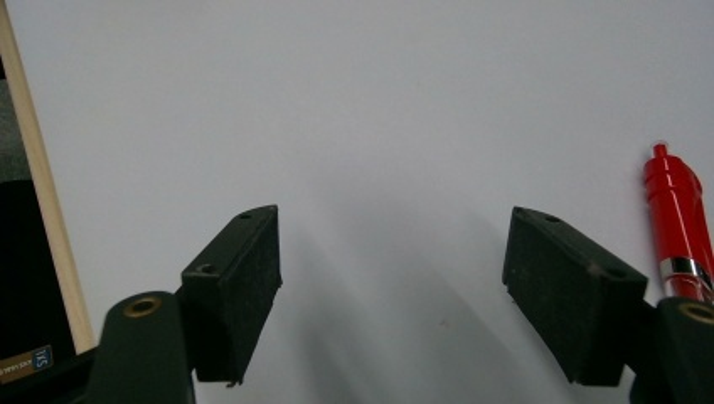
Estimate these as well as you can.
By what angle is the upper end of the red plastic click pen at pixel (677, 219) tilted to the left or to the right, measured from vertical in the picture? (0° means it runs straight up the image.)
Left by 10°
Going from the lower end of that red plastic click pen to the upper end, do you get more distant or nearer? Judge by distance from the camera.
More distant
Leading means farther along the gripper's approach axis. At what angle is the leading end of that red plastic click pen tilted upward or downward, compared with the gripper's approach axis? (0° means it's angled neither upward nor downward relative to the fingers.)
Up by 39°
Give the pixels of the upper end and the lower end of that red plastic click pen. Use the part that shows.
(663, 142) and (692, 301)
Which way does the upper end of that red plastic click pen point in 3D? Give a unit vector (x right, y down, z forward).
(0.31, -0.80, 0.51)
